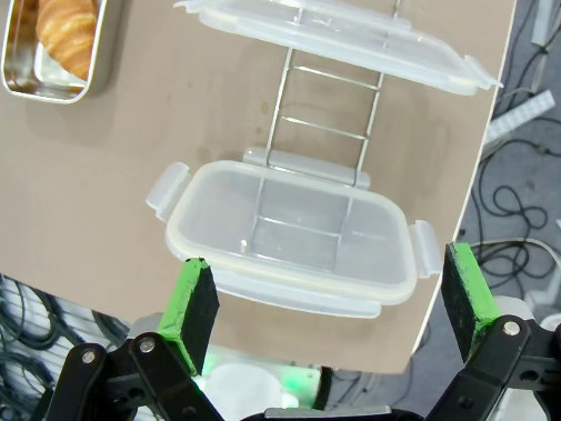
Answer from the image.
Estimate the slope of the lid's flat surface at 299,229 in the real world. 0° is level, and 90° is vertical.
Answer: 78°.
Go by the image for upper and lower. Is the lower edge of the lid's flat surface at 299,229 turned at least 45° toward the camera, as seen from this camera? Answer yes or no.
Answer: Yes.
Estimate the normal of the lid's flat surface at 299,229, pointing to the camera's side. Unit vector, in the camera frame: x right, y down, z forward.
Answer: x=0.18, y=-0.84, z=-0.51
